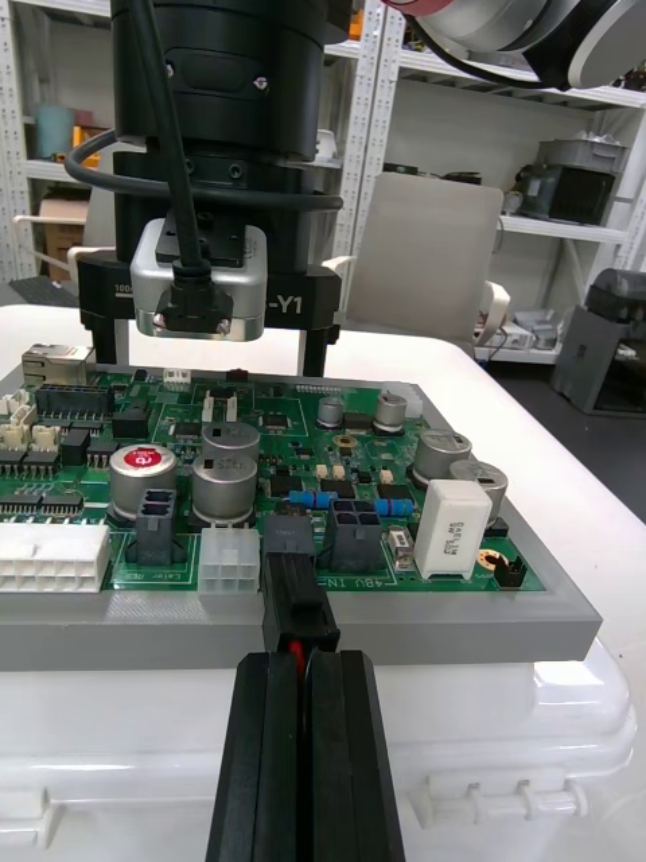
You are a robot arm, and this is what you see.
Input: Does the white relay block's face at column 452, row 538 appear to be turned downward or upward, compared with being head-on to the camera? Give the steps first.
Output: Normal (right, down, forward): (0.06, 0.41, -0.91)
Result: Downward
